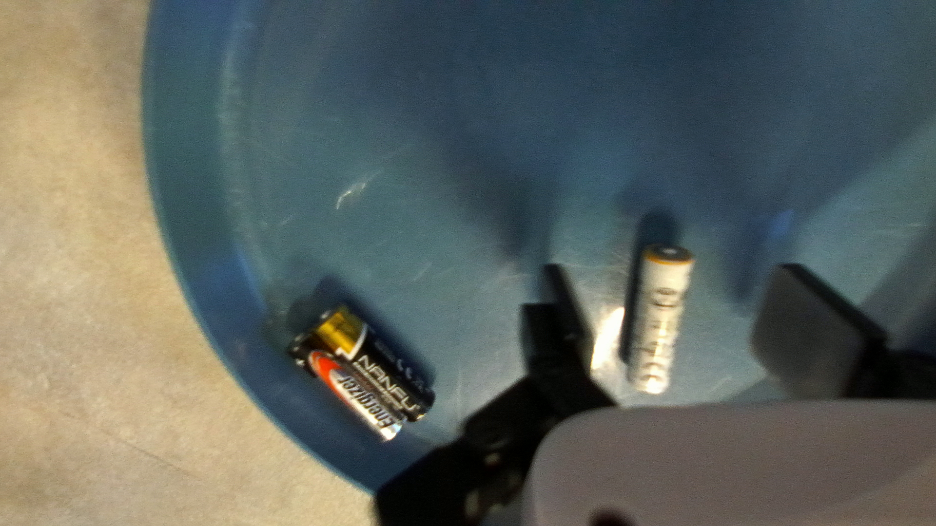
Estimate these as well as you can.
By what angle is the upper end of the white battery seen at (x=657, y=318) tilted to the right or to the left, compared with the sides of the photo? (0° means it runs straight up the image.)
Right by 10 deg.

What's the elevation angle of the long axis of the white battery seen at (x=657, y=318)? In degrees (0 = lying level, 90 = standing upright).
4 deg.

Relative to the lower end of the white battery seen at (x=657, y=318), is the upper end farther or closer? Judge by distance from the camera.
Closer.

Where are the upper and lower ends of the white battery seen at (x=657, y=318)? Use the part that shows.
(x=671, y=245) and (x=644, y=391)

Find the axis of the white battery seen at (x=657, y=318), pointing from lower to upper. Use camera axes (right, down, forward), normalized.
(-0.03, -0.88, -0.48)

